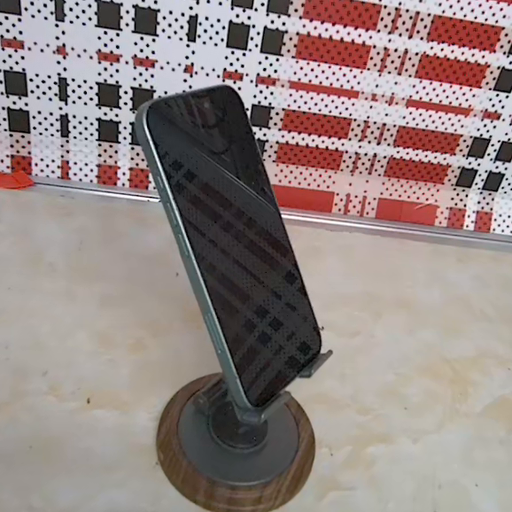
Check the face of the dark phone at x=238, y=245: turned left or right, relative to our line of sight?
Right.
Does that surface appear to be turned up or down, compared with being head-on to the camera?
Up.
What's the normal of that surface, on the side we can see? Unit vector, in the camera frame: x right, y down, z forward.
(0.73, -0.16, -0.66)
